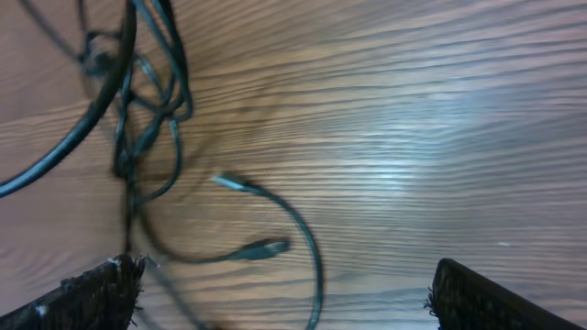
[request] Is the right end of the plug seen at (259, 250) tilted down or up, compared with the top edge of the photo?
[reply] Up.
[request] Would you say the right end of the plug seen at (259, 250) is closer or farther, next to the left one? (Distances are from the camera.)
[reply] Closer.
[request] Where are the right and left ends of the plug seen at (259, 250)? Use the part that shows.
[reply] (289, 243) and (228, 257)
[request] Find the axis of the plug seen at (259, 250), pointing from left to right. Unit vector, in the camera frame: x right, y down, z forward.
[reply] x=0.89, y=-0.29, z=-0.35
